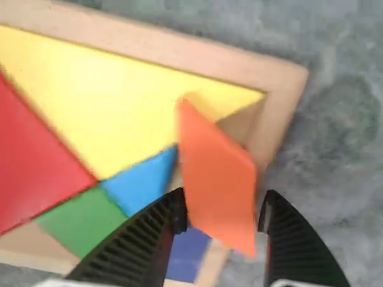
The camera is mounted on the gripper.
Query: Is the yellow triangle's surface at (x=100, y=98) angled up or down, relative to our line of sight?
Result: Down
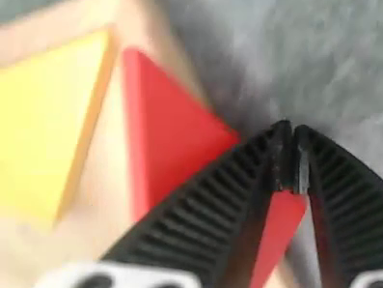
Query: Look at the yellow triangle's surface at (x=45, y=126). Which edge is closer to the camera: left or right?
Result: The right edge
